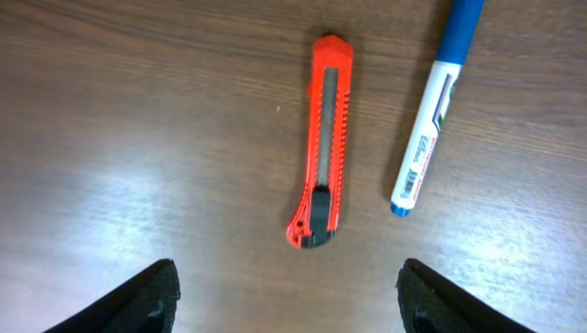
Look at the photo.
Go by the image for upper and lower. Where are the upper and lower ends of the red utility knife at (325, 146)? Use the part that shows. (335, 35) and (315, 250)
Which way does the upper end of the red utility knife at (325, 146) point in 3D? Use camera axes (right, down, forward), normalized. x=0.05, y=-0.94, z=-0.34
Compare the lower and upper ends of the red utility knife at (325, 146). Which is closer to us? upper
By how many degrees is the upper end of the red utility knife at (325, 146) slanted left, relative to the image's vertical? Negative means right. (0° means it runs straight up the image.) -5
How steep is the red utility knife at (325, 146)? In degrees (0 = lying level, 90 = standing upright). 1 deg
